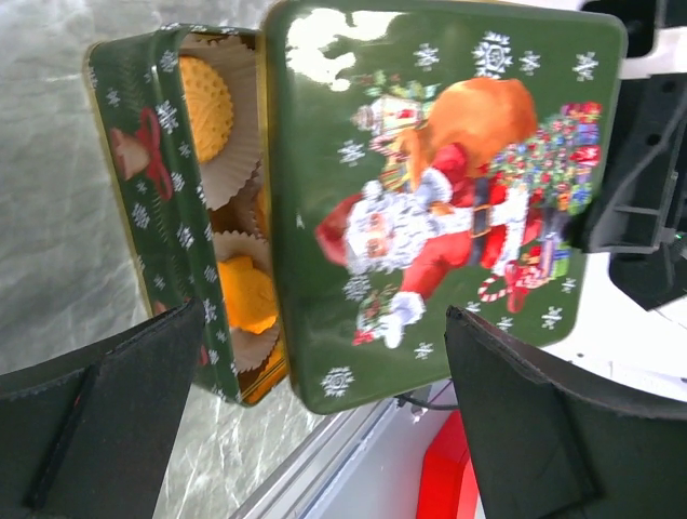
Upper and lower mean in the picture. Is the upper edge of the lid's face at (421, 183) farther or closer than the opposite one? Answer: Closer
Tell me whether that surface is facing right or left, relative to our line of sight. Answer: Right
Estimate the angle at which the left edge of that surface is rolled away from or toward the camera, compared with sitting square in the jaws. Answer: 24 degrees toward
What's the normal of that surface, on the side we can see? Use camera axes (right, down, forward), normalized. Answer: x=0.41, y=0.27, z=-0.87
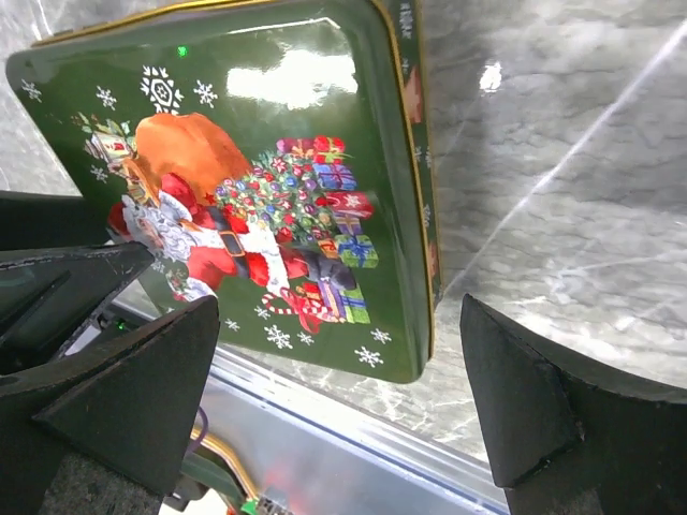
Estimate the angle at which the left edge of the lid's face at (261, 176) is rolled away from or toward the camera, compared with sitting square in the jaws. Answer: 22 degrees away
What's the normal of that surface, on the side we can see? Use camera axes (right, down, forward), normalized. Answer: x=-0.40, y=0.62, z=-0.68
